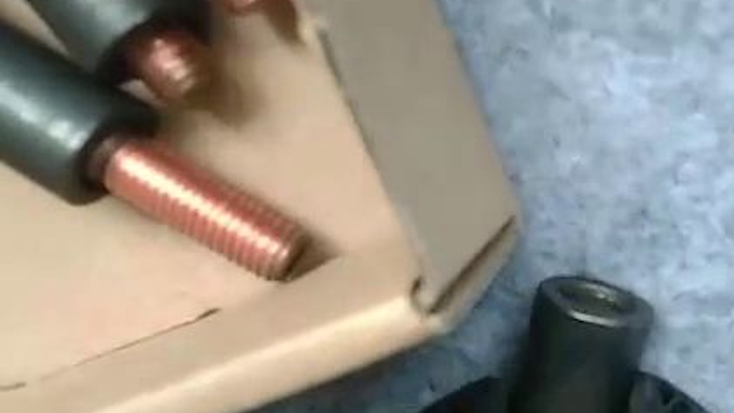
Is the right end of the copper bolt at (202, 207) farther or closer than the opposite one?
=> Closer
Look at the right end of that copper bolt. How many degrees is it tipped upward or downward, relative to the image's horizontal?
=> Down by 30 degrees
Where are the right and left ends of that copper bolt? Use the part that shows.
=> (297, 261) and (98, 147)
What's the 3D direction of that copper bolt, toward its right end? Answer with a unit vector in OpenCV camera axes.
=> (0.85, 0.52, -0.11)
